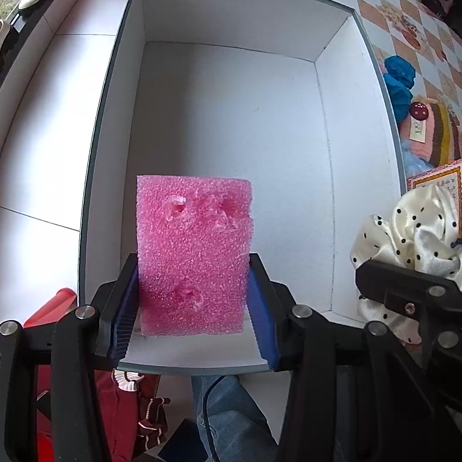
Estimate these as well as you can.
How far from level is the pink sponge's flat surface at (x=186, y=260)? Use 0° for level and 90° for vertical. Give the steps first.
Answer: Normal (right, down, forward): x=0.23, y=0.17, z=-0.96
Up: x=0.20, y=-0.04, z=-0.98
Result: 12°
